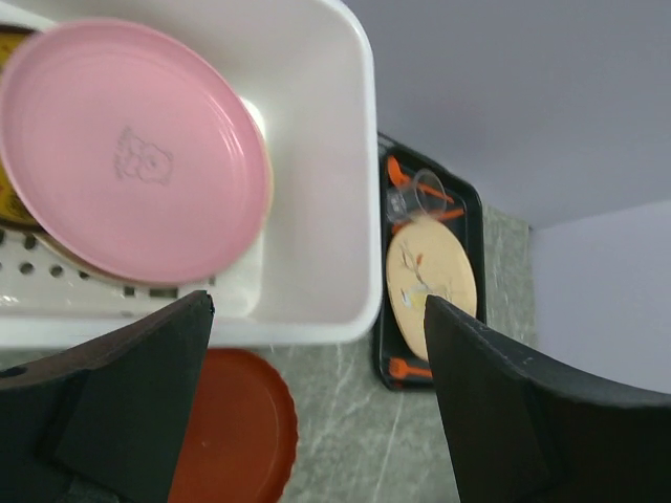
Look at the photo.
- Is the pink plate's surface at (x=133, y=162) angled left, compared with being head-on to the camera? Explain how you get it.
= Normal (right, down, forward): (0.76, -0.12, -0.63)
Result: No.
